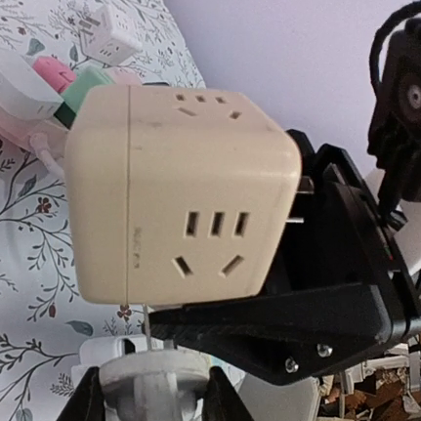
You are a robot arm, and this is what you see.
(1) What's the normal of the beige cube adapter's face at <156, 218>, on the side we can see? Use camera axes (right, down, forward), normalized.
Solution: [0.15, 0.53, -0.83]
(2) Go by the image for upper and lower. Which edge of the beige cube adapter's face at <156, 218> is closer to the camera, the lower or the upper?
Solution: The upper edge
